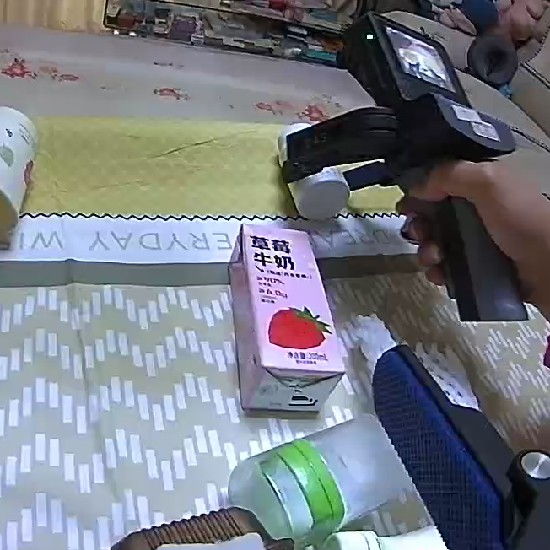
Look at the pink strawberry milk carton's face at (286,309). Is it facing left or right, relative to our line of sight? right
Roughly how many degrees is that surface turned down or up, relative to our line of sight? 46 degrees up
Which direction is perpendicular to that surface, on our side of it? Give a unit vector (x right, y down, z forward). (0.29, -0.73, -0.63)
